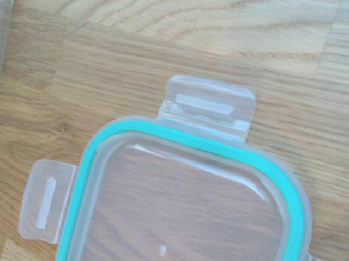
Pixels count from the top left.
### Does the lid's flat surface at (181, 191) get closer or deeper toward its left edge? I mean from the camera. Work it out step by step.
Normal (right, down, forward): x=-0.39, y=-0.04, z=-0.92
Result: deeper

